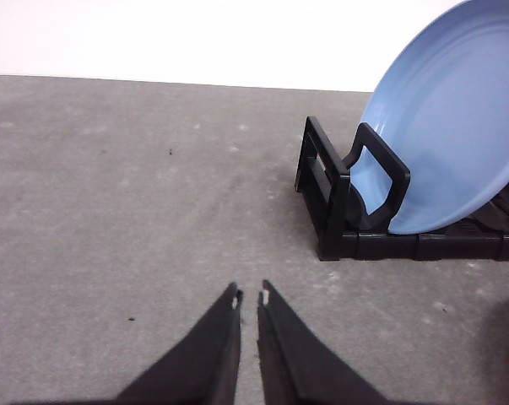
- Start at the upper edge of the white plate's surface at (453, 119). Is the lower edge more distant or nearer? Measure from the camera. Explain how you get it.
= Normal (right, down, forward): [-0.92, -0.28, -0.27]
Result: Nearer
